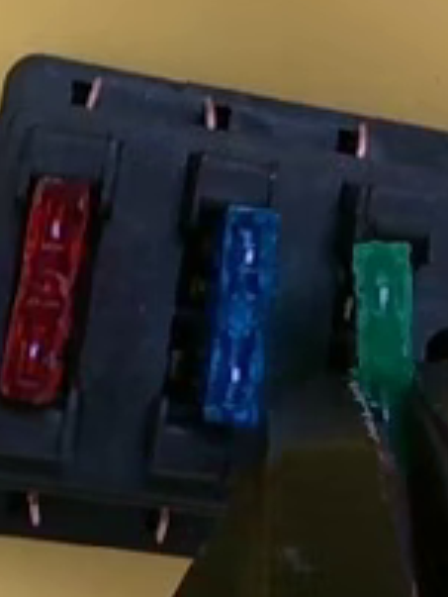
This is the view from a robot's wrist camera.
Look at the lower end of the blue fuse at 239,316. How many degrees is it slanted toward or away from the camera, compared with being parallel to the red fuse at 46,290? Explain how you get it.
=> Ends: lower 227,424; upper 252,208
Axis, upper to lower (right, down, forward): (-0.12, 0.99, 0.00)
Other ends: lower 26,402; upper 65,178
Other axis, upper to lower: (-0.16, 0.98, -0.09)
Result: away from the camera by 5 degrees
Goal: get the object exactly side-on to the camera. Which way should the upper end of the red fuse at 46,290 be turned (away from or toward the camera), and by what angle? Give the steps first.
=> Ends: upper 65,178; lower 26,402
Axis, lower to upper (right, down, forward): (0.16, -0.98, 0.09)
Result: turn it toward the camera by 4 degrees
